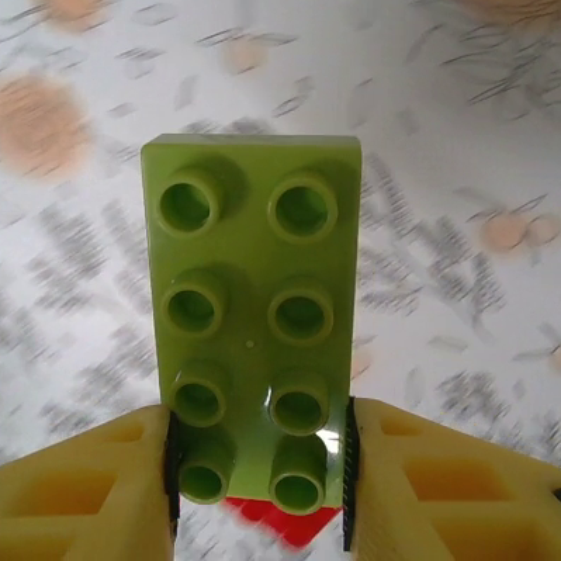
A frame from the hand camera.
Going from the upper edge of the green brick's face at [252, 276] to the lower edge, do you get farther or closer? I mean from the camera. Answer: farther
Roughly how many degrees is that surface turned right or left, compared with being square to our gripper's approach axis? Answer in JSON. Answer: {"direction": "left", "degrees": 6}
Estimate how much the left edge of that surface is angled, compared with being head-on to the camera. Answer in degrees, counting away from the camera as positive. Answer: 6
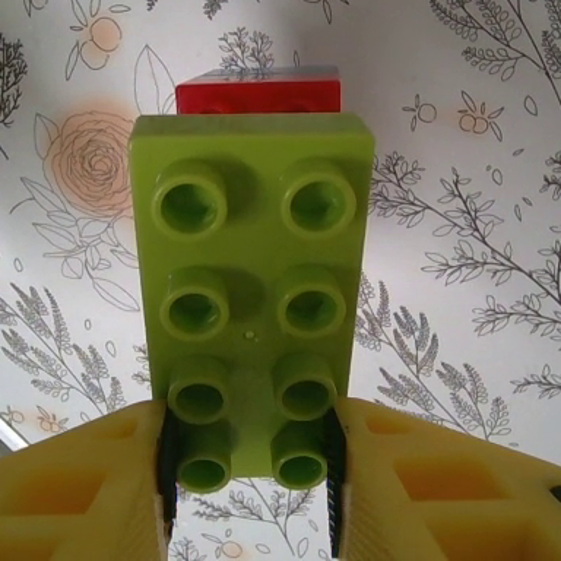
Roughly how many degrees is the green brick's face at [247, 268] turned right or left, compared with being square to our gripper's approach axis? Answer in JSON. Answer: {"direction": "none", "degrees": 0}
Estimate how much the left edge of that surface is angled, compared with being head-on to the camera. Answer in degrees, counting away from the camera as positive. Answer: -1
